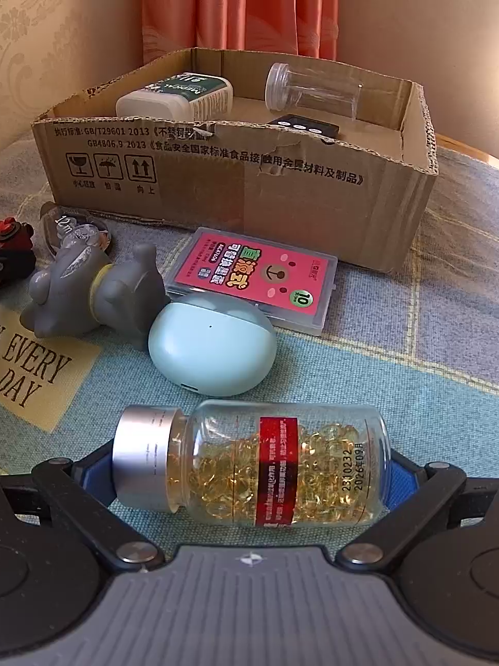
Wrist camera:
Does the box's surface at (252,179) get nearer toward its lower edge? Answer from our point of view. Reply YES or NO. NO
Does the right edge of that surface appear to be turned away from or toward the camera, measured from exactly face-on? Toward
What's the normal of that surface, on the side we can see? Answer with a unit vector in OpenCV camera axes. (-0.31, 0.75, -0.58)
